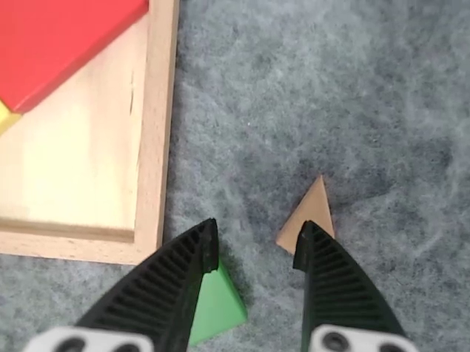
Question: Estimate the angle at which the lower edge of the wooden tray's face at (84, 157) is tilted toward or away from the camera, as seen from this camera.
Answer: 3° away

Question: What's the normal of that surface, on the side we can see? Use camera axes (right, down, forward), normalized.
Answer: [-0.02, 0.11, -0.99]

